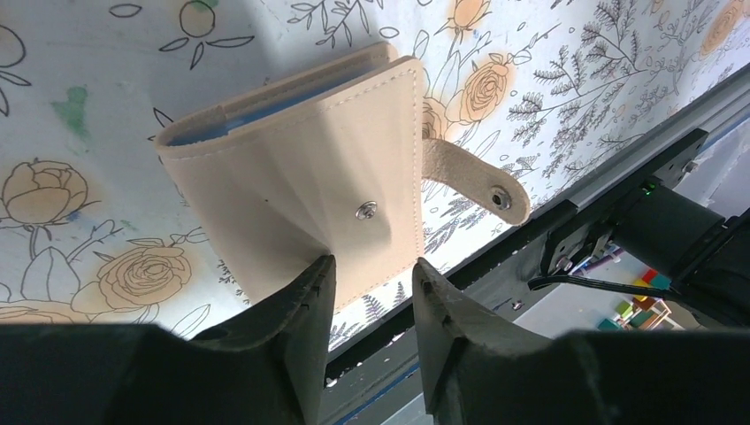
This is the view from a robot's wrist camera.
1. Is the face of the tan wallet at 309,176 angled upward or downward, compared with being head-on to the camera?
down
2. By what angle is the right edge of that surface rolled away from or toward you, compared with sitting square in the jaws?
31 degrees away
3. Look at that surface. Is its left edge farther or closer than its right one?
closer
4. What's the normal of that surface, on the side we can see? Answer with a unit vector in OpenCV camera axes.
x=0.51, y=0.58, z=-0.64
